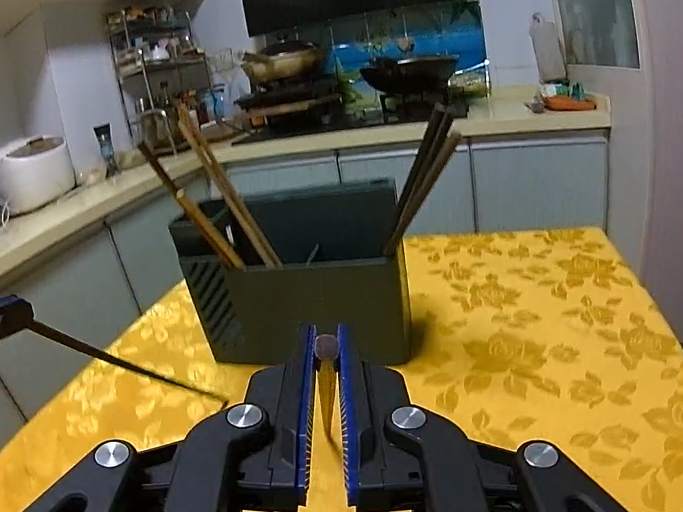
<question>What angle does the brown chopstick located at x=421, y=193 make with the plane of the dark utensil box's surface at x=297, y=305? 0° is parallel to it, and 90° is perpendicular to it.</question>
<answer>17°.</answer>
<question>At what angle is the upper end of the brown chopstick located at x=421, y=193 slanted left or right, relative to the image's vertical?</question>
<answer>30° right.</answer>
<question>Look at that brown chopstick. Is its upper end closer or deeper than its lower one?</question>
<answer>Closer.</answer>
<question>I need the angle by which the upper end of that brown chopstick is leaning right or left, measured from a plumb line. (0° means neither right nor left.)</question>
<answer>32° right.</answer>
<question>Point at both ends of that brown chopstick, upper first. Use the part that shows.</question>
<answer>x=456, y=131 and x=384, y=255</answer>
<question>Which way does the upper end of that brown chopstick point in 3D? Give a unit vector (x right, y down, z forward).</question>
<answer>[0.31, -0.62, -0.72]</answer>
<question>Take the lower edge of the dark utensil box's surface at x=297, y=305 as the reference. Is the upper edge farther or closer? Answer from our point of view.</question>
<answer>Closer.</answer>
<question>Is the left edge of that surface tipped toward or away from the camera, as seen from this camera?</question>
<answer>Away from the camera.</answer>
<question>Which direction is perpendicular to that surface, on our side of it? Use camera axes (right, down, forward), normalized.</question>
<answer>[-0.19, 0.46, -0.87]</answer>
